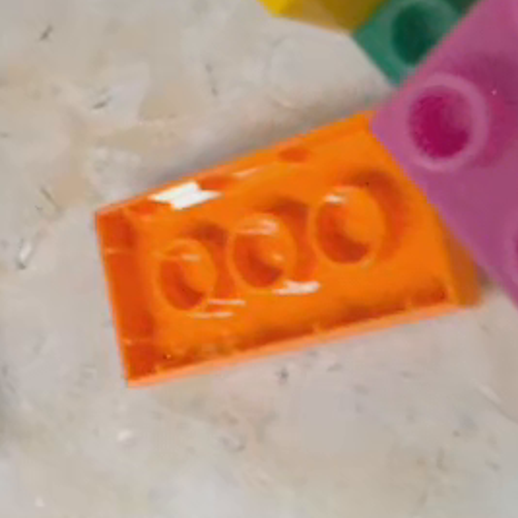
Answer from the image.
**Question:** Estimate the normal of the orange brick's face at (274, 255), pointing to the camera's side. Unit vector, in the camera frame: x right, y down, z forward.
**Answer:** [-0.53, 0.02, -0.85]

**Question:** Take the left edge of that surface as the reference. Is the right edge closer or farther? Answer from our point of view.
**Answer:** closer

